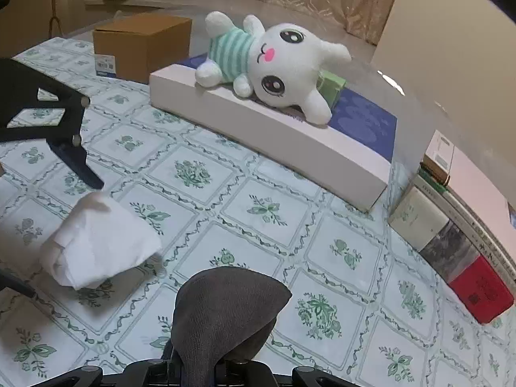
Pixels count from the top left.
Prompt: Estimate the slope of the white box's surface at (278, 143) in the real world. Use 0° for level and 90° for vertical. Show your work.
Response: Normal (right, down, forward): x=-0.39, y=0.43, z=-0.81
Up: x=0.24, y=-0.69, z=-0.68
Result: 81 deg

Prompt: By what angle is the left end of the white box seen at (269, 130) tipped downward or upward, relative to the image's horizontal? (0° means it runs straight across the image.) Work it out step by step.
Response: Ends: left (146, 86); right (383, 192)
Result: 24 deg upward

